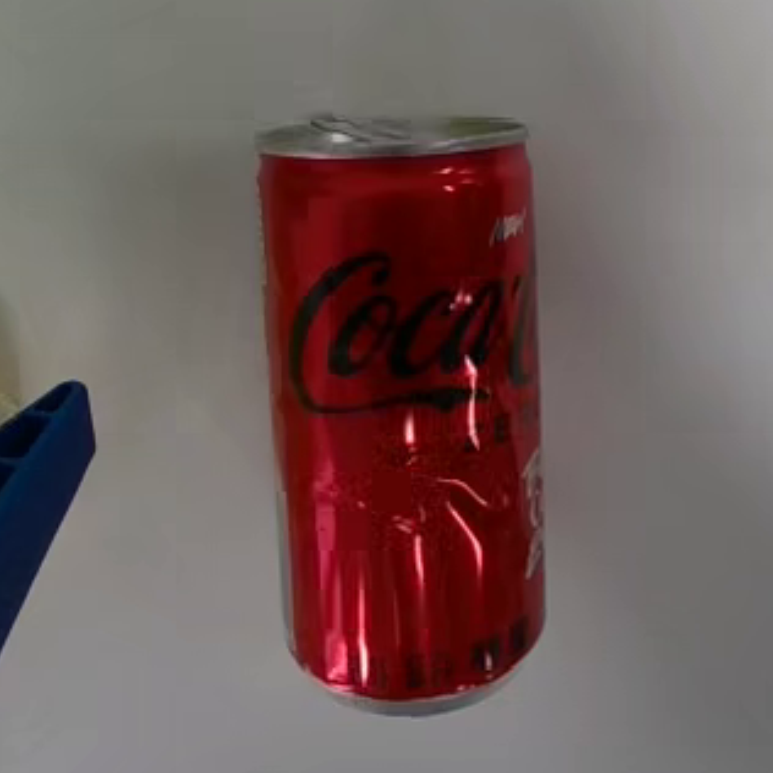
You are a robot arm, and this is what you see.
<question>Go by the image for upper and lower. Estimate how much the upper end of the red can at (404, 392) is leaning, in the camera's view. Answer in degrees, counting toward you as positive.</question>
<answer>21</answer>
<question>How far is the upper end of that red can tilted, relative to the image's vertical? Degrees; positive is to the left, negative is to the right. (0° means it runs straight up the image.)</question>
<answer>1</answer>
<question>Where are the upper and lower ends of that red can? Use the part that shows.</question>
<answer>(399, 116) and (411, 711)</answer>
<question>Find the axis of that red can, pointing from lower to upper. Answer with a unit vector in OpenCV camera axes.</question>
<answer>x=-0.03, y=-0.95, z=-0.32</answer>
